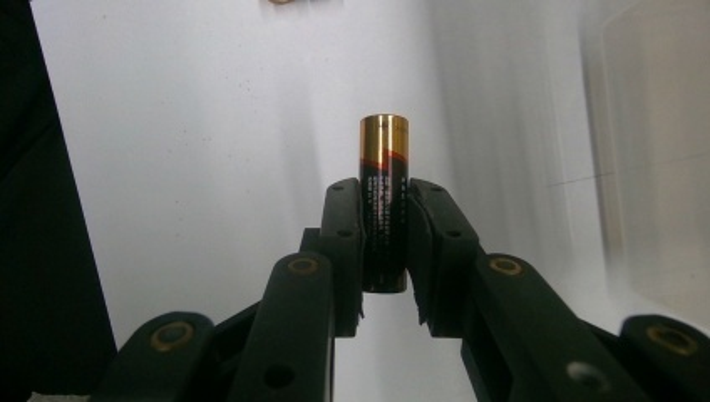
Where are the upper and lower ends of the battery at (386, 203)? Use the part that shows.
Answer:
(387, 114) and (385, 292)
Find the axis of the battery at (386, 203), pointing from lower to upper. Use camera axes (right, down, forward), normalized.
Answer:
(0.02, -1.00, 0.09)
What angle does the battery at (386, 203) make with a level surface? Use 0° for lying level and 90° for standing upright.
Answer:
9°
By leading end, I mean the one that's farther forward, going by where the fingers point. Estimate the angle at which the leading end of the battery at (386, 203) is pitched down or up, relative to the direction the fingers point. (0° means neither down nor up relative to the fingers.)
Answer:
67° up
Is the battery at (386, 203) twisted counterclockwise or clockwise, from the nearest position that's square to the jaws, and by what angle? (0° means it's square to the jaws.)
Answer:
1° clockwise
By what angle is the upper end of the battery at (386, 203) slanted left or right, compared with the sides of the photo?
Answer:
1° right
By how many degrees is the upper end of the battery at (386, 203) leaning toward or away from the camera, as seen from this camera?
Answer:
5° away
